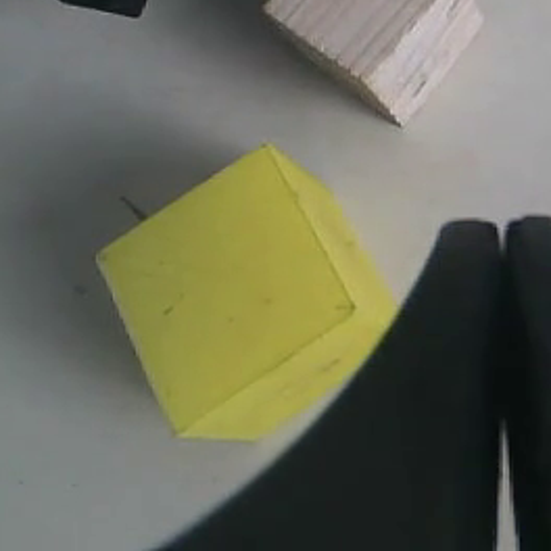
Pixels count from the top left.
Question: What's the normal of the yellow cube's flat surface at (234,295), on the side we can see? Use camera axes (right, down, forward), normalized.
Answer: x=-0.36, y=-0.17, z=-0.92

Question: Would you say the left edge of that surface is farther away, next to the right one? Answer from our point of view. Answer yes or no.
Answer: yes

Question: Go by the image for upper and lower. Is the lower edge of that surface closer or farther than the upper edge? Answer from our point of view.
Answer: closer

